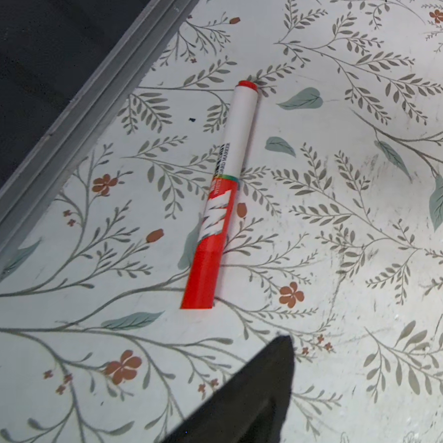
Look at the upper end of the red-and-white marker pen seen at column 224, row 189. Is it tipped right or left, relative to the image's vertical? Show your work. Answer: Ends: upper column 248, row 81; lower column 197, row 308
Result: Right.
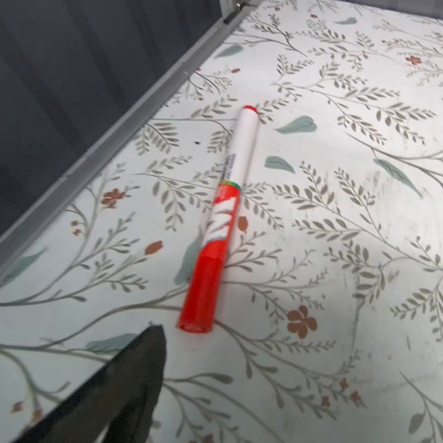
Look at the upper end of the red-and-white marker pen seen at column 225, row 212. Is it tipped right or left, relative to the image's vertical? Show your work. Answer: Ends: upper column 253, row 106; lower column 193, row 333
Result: Right.
